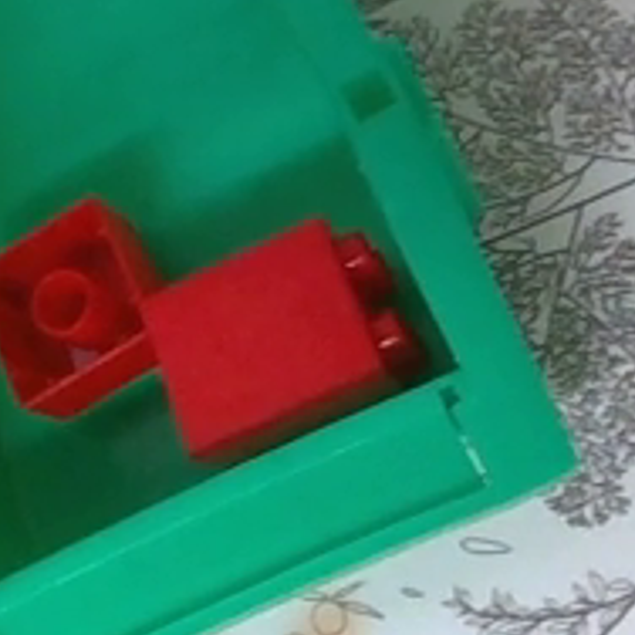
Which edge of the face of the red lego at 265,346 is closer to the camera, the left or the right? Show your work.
Normal (right, down, forward): [-0.28, -0.18, -0.94]
Result: Right
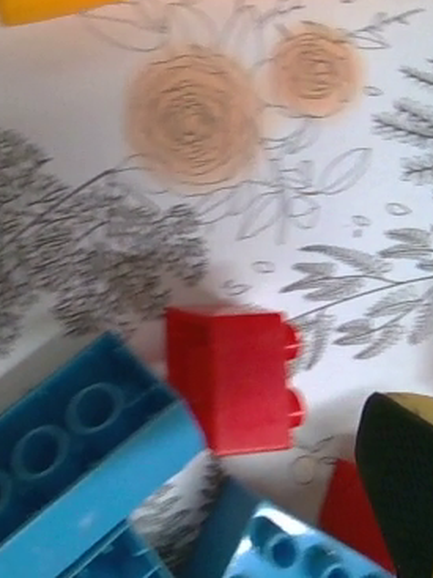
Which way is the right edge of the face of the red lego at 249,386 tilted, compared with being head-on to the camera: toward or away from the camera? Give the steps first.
Normal (right, down, forward): [0.38, 0.01, -0.93]
Result: Away
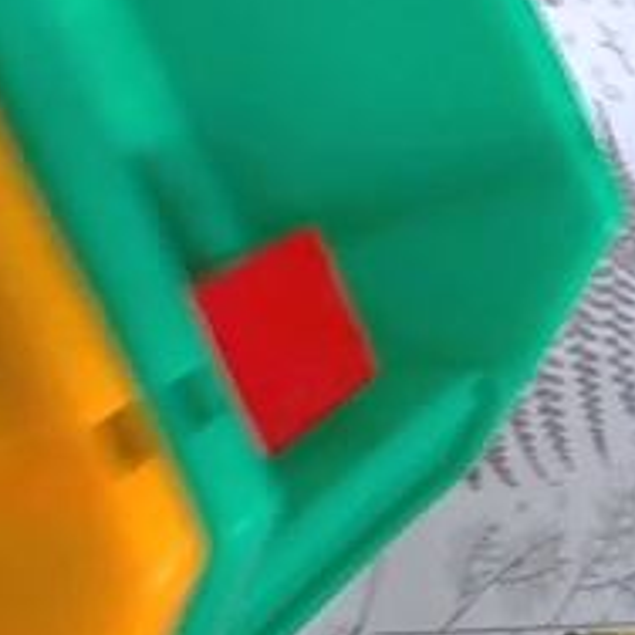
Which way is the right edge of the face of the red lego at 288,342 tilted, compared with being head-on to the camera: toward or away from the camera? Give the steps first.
Normal (right, down, forward): [0.74, -0.21, -0.64]
Result: Away
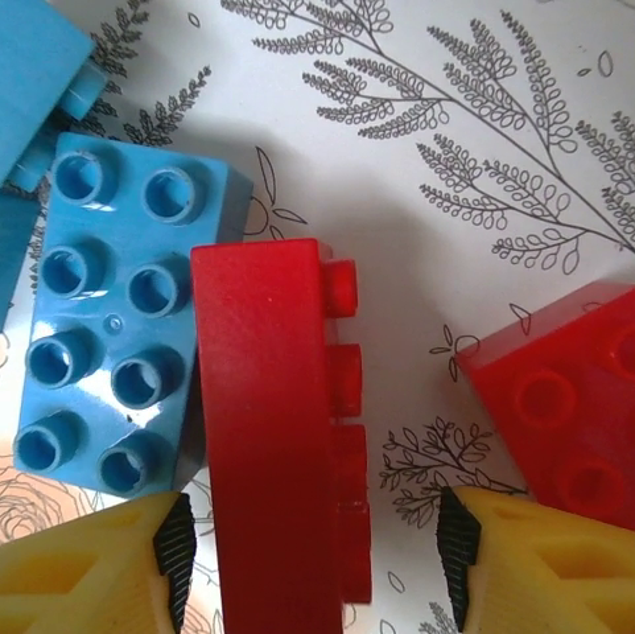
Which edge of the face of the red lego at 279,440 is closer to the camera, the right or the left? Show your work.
Normal (right, down, forward): [-0.11, 0.11, -0.99]
Result: Right
